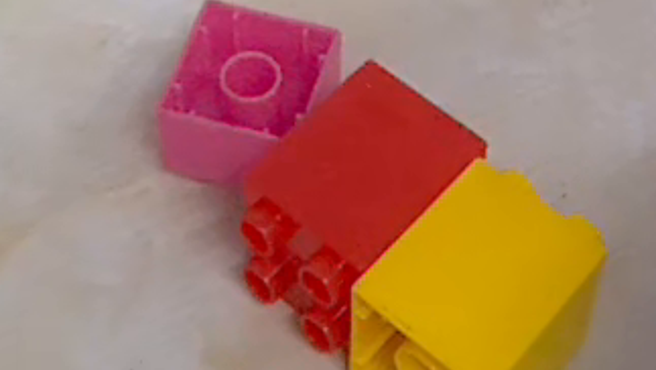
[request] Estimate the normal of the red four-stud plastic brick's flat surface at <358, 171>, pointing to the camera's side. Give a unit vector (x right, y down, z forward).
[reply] [0.01, -0.58, -0.81]
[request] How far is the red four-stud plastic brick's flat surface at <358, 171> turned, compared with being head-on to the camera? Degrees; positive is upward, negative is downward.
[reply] 36
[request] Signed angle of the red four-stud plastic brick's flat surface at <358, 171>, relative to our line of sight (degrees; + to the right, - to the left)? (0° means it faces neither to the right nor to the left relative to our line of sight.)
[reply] 2
